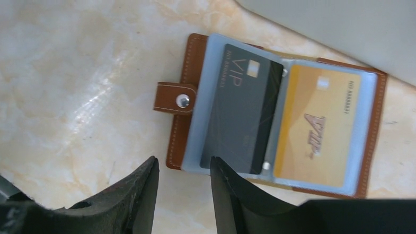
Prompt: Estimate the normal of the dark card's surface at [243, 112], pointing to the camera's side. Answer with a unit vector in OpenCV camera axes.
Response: [0.34, 0.07, -0.94]

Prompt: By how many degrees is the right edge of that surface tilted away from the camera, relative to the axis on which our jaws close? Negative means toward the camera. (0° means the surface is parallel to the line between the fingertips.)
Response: 15

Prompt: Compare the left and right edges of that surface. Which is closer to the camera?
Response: the left edge

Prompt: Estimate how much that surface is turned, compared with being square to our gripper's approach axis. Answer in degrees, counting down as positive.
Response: -43

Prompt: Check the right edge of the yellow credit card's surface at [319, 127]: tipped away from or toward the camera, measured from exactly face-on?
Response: away from the camera

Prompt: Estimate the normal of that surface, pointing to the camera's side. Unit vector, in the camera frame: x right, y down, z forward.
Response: [0.07, -0.03, -1.00]

